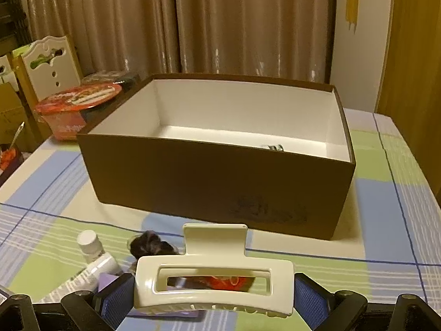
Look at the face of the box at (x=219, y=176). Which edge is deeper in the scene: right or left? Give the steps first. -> Normal (right, down, forward): x=-0.25, y=0.56, z=-0.79
Result: The left edge.
